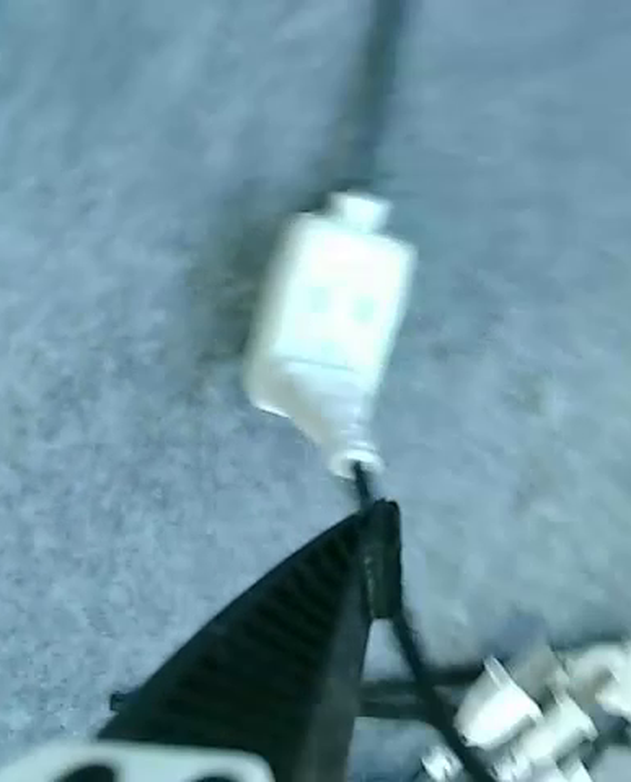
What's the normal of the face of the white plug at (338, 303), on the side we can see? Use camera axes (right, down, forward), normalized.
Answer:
[0.04, 0.25, -0.97]
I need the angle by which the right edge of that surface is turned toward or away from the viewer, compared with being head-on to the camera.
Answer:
away by 4 degrees
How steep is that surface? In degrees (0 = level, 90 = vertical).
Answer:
4 degrees
